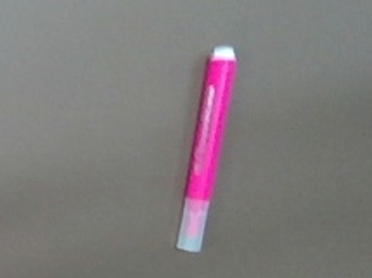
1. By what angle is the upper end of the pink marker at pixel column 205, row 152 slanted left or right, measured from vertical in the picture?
right by 10°
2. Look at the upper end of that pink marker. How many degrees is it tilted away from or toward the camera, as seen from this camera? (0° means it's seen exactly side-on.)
toward by 6°
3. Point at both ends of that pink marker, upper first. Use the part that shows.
column 224, row 47 and column 187, row 251
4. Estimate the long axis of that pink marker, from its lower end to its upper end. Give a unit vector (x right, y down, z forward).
x=0.12, y=-0.99, z=-0.10
